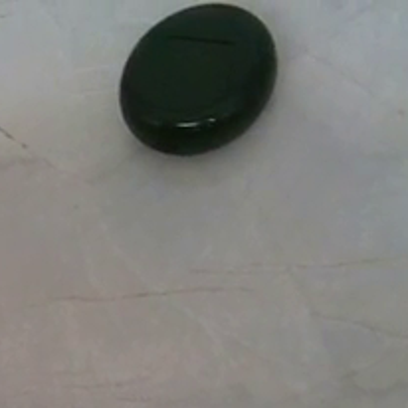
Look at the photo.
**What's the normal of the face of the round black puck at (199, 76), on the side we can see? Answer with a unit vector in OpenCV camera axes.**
(-0.09, -0.43, -0.90)

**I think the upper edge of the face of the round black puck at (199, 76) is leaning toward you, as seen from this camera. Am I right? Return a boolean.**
false

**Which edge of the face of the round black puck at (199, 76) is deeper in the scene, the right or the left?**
left

